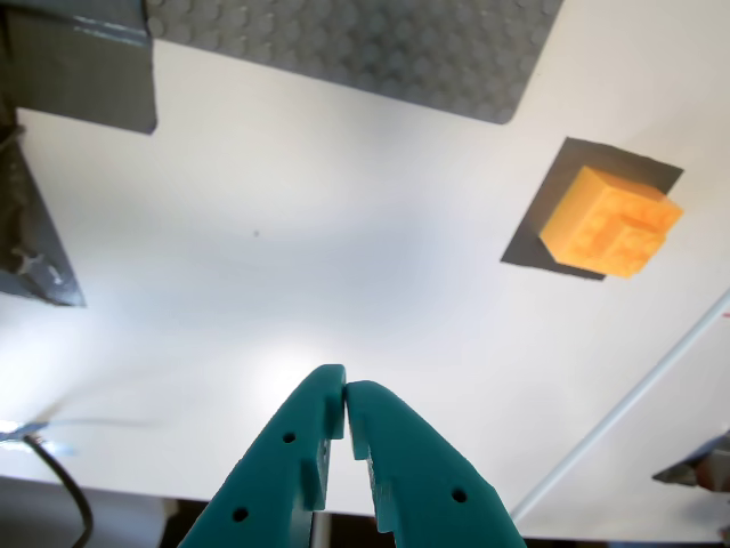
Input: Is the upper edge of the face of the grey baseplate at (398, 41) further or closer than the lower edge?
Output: closer
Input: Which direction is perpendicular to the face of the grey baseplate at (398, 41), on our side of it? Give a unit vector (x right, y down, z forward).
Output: x=0.01, y=0.64, z=-0.77
